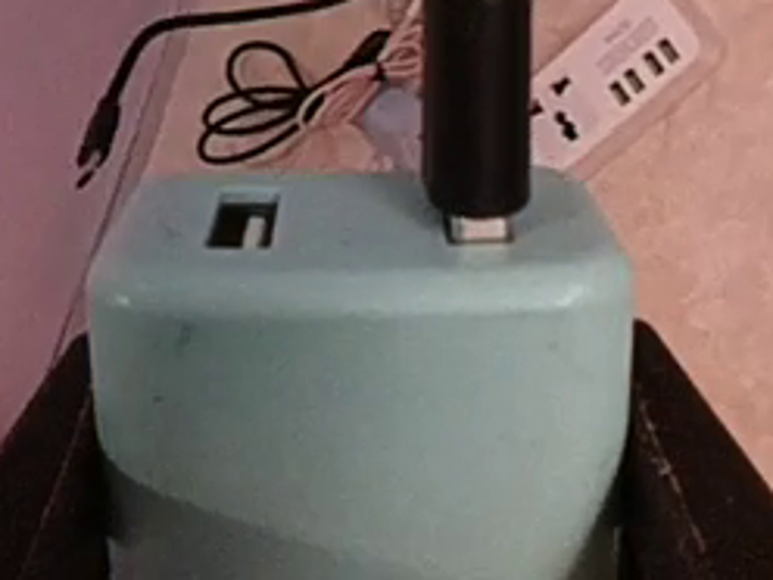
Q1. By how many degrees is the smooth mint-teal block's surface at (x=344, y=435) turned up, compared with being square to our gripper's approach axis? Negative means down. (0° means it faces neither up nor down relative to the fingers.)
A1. 33

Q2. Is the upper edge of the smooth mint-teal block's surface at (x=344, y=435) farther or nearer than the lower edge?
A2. nearer

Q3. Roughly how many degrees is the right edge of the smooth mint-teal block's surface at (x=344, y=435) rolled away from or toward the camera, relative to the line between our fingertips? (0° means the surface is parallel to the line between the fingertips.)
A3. 1 degree toward the camera

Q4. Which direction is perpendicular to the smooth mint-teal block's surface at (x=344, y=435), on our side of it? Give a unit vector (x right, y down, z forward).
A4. (0.02, 0.29, -0.96)

